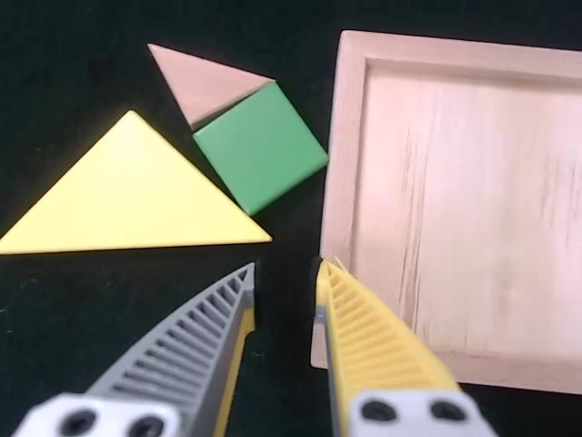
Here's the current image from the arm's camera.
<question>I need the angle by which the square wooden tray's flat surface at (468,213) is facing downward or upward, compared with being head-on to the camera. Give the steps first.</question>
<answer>Normal (right, down, forward): [0.00, -0.14, -0.99]
Result: up by 10°</answer>
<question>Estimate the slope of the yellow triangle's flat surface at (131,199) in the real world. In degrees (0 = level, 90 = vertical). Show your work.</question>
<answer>Normal (right, down, forward): [-0.01, -0.14, -0.99]
Up: [0.00, -0.14, -0.99]
Result: 1°</answer>
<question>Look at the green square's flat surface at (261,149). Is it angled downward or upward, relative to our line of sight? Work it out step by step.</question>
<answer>Normal (right, down, forward): [0.00, -0.14, -0.99]
Result: up</answer>
